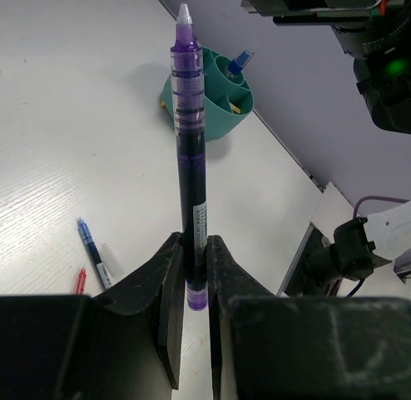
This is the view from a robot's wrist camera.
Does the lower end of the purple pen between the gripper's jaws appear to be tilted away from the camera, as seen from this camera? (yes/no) Yes
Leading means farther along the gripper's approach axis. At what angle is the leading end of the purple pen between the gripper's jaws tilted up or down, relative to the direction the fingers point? Up by 72°
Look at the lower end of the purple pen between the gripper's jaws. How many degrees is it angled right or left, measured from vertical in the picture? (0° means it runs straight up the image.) Right by 2°
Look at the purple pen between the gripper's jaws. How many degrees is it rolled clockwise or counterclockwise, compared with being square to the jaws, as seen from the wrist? 0°
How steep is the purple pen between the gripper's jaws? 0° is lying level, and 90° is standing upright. 48°
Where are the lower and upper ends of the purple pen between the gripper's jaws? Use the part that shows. (197, 310) and (184, 2)
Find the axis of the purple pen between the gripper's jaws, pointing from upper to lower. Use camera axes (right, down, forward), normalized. x=0.02, y=0.85, z=0.53
